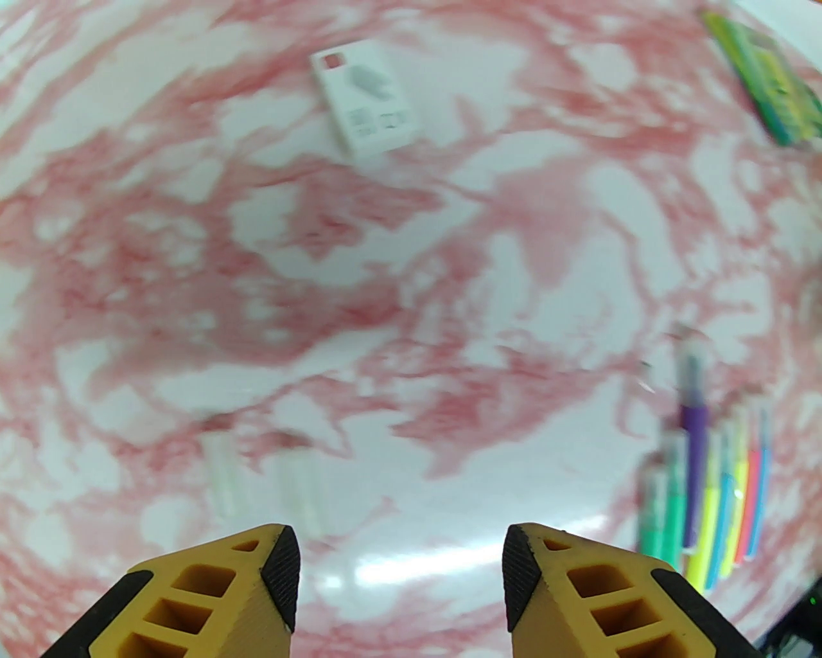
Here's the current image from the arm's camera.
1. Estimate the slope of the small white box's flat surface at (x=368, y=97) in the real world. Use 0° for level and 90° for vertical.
1°.
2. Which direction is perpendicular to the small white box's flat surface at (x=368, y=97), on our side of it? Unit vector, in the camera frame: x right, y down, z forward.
x=0.14, y=0.00, z=-0.99
